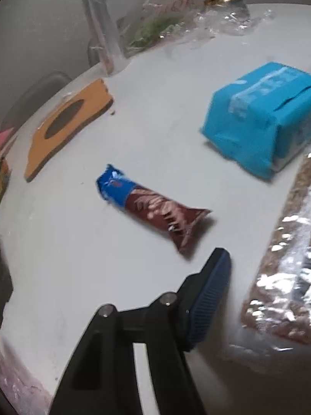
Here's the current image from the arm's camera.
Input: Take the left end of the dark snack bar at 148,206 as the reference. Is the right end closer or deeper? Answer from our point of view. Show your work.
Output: Ends: right 199,234; left 99,175
Axis, left to right (right, down, forward): (0.66, 0.34, -0.66)
Result: closer
